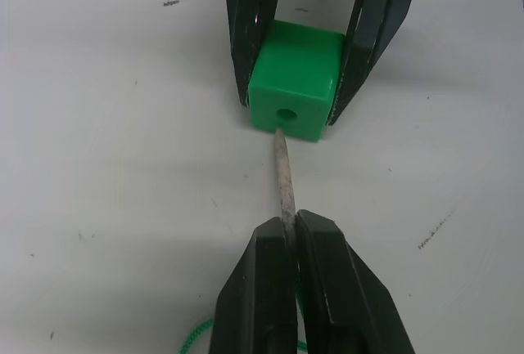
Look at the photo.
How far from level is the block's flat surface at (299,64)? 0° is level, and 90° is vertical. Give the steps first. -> Normal (right, down, forward): (-0.01, -0.35, -0.94)
Up: (-0.01, -0.35, -0.94)
Result: 0°
